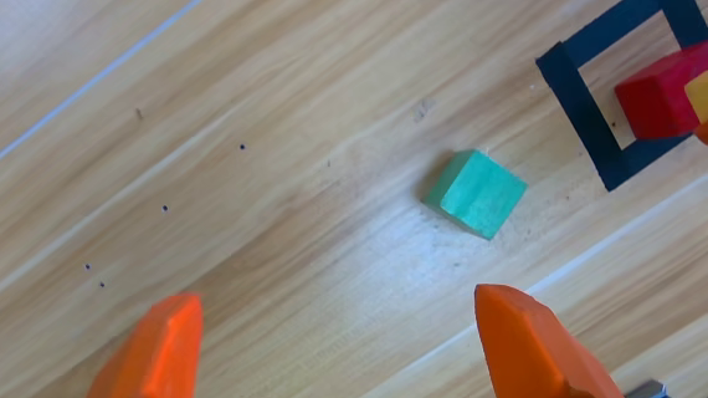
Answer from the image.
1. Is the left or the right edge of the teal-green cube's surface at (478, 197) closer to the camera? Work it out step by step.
Normal (right, down, forward): [0.09, 0.02, -1.00]
Result: Left.
